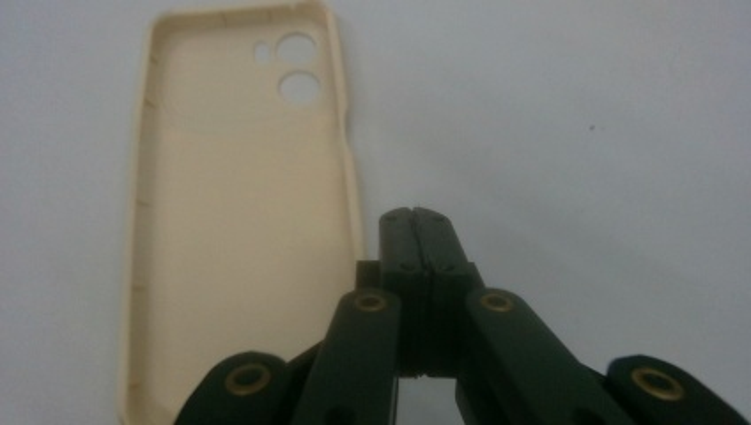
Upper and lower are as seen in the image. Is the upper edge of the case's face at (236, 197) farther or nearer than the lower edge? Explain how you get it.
Normal (right, down, forward): (0.00, -0.33, -0.94)
Result: farther
